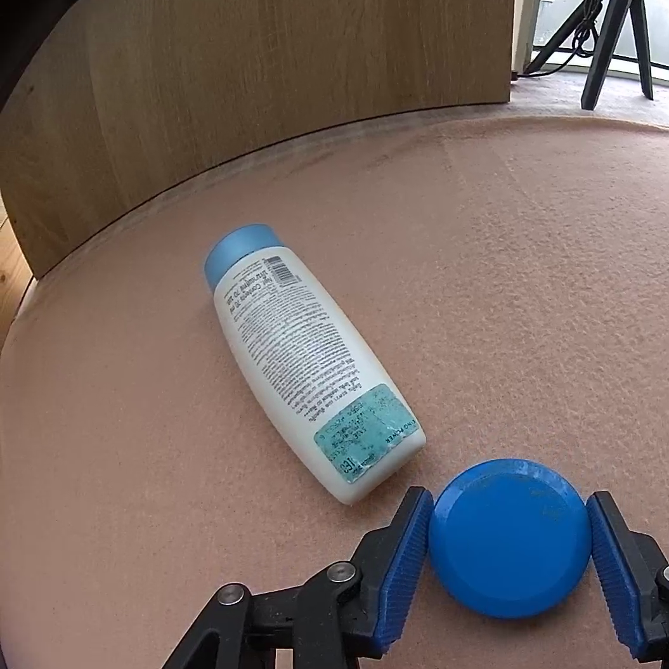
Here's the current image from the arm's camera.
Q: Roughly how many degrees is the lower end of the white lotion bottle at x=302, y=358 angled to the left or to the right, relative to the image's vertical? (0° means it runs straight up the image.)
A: Right by 32°
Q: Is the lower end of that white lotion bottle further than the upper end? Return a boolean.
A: False
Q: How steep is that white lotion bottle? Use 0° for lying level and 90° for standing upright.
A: 4°
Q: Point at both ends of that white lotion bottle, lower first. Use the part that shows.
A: x=386, y=478 and x=231, y=232
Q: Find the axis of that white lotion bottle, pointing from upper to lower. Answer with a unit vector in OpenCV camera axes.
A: [0.49, 0.65, -0.58]
